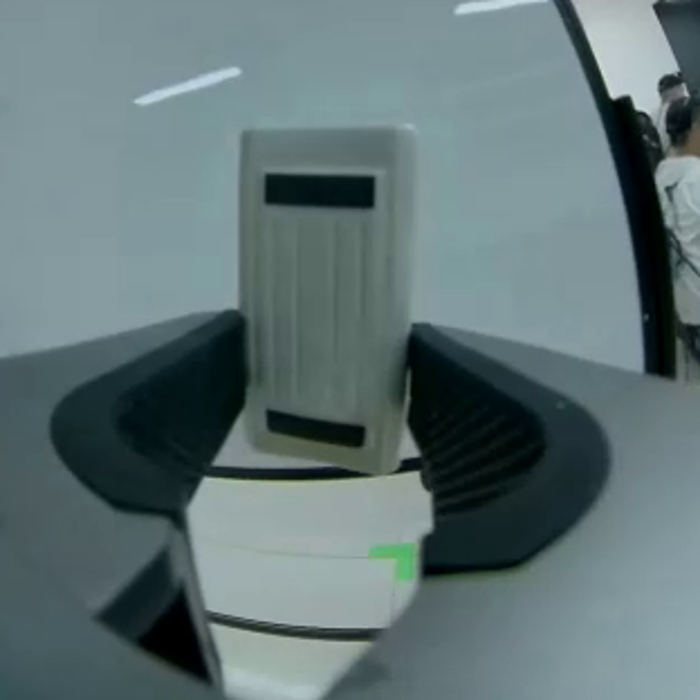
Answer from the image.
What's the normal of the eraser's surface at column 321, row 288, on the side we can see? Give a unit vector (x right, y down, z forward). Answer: (-0.15, 0.51, -0.85)
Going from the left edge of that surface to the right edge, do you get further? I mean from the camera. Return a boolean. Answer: False
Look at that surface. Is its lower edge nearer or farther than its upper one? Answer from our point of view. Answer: Farther
